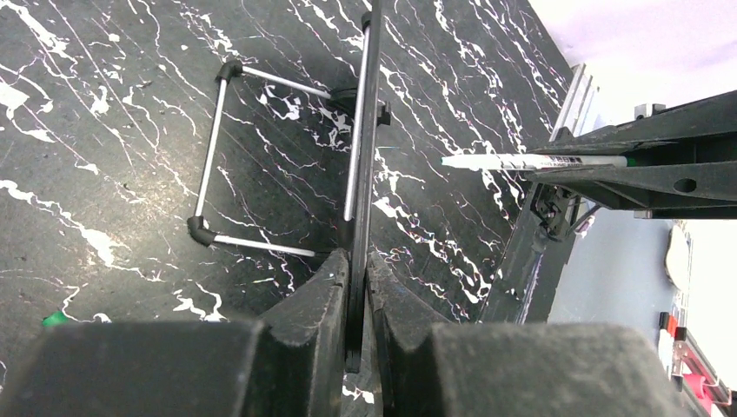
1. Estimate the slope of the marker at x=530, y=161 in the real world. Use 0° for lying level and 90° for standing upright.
32°
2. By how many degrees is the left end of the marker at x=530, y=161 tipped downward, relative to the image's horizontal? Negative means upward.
0
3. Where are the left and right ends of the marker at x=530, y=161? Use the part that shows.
x=442, y=162 and x=634, y=161
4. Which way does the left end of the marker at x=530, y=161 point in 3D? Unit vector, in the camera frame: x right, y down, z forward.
(-1.00, 0.02, -0.06)
